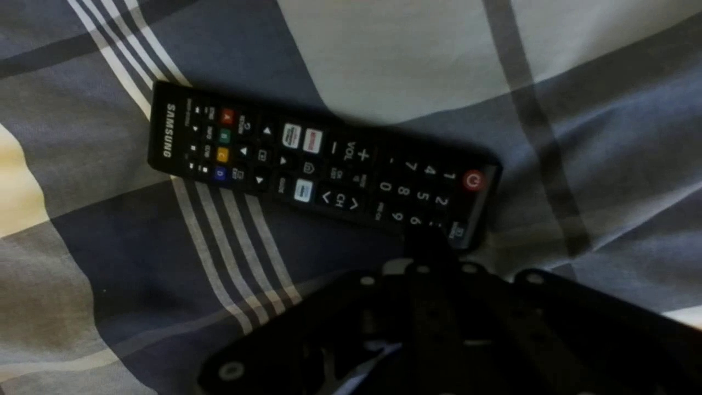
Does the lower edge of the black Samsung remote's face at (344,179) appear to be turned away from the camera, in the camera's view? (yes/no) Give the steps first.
Normal (right, down, forward): (-0.17, 0.25, -0.95)
Result: Yes
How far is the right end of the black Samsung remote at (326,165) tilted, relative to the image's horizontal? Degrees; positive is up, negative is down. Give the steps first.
Ends: right (492,202); left (146,124)
Result: -13
